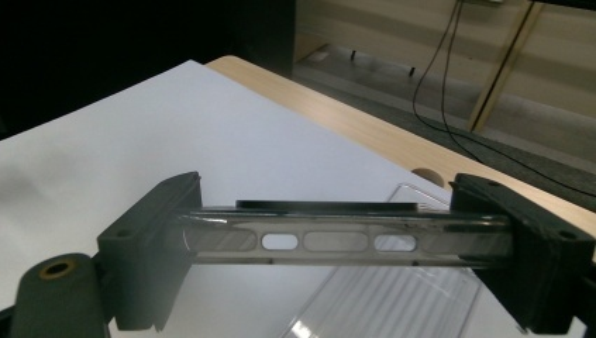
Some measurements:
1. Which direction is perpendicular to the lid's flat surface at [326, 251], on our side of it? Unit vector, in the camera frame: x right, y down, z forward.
[0.00, 0.10, -1.00]
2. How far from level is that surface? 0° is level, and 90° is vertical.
50°
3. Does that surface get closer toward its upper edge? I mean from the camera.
yes
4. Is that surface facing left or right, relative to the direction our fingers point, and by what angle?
0°
